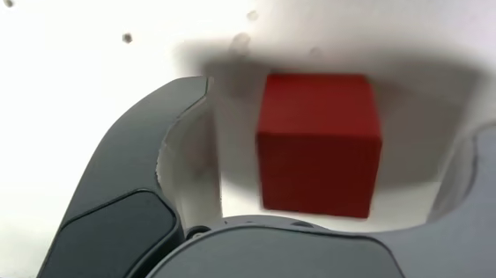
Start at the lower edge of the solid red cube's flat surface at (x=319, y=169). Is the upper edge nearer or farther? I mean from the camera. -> Nearer.
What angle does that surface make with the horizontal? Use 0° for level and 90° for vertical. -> 9°.
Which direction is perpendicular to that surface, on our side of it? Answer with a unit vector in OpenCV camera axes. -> x=-0.08, y=0.53, z=-0.84
